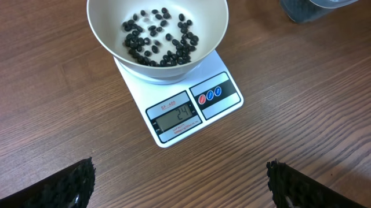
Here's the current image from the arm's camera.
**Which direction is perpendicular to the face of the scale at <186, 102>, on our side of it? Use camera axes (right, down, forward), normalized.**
(0.16, -0.18, -0.97)

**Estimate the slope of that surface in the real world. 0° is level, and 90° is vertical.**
6°

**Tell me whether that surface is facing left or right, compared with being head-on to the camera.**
right

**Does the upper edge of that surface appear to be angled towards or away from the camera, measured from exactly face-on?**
away

